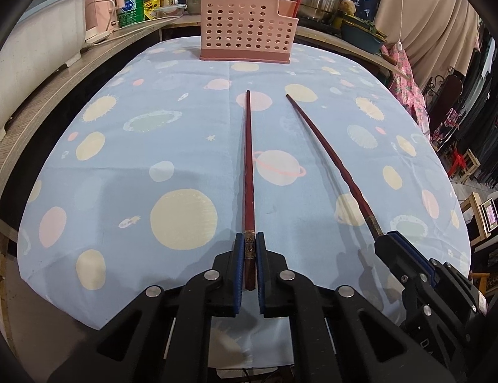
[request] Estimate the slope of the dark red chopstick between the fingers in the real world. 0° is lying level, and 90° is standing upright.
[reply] 4°
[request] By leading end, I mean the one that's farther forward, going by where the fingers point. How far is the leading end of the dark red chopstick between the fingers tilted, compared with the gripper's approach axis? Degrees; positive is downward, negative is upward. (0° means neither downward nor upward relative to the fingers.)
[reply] -39
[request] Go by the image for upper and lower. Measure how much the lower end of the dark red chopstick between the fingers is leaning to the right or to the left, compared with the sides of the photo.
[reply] 1° right
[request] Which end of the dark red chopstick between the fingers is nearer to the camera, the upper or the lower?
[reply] lower
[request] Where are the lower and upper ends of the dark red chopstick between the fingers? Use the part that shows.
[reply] x=249, y=290 and x=248, y=90
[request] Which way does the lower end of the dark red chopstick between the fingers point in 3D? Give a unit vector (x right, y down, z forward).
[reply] [0.01, 0.82, -0.57]
